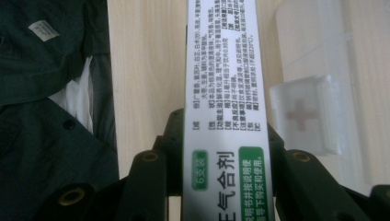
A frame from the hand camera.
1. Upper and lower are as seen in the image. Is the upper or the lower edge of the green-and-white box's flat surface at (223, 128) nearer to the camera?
Lower.
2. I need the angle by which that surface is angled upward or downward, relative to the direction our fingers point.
35 deg up.
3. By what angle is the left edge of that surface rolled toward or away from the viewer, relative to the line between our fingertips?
2 deg toward.
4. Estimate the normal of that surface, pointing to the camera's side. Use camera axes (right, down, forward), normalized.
x=0.05, y=-0.29, z=-0.96
